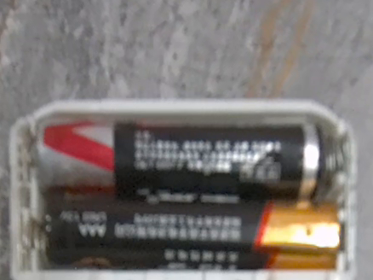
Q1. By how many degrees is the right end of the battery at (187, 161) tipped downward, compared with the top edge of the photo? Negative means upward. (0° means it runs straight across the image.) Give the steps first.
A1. Ends: right (336, 170); left (37, 153)
Result: 3

